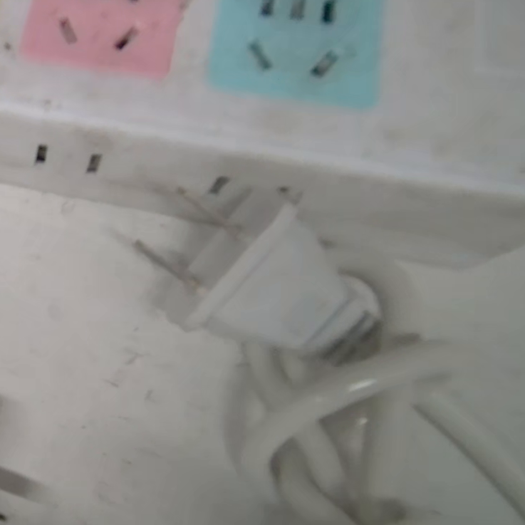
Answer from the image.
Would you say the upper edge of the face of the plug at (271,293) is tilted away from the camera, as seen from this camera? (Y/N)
N

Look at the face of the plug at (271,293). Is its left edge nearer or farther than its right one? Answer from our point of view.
Nearer

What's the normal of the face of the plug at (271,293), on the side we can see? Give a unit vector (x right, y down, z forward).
(0.41, 0.23, -0.88)

